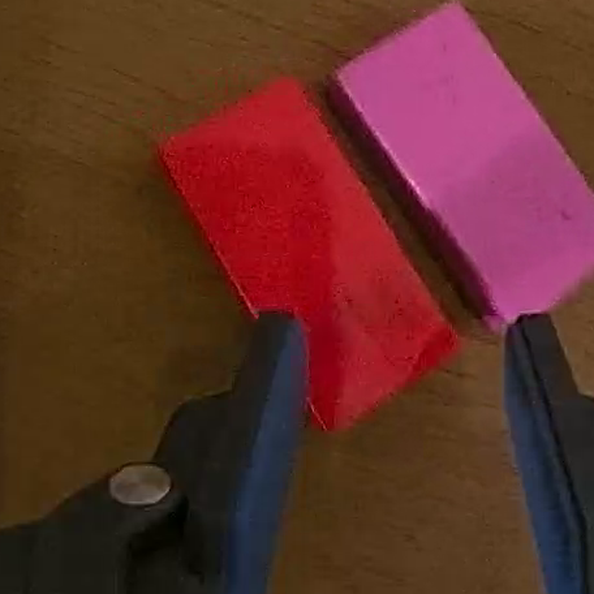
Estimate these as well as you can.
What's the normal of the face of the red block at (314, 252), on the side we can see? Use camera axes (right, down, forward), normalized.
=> [0.03, -0.02, -1.00]
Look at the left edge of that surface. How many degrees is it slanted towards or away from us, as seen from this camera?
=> Towards us by 3°
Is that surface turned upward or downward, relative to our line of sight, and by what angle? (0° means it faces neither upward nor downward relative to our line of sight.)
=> Upward by 5°
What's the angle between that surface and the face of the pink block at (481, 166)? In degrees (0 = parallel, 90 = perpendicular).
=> 0°
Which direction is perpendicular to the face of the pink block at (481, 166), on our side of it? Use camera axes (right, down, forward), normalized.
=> [0.03, -0.03, -1.00]
